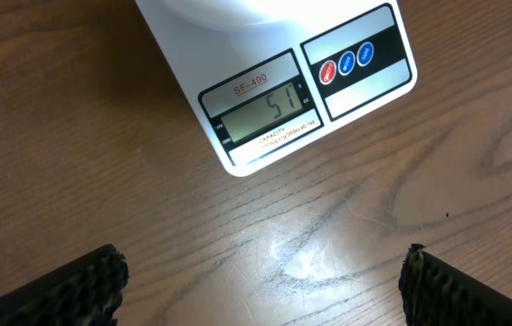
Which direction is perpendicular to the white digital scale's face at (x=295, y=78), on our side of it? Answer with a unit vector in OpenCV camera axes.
x=0.15, y=0.21, z=-0.97
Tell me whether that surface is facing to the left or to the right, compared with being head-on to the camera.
to the right
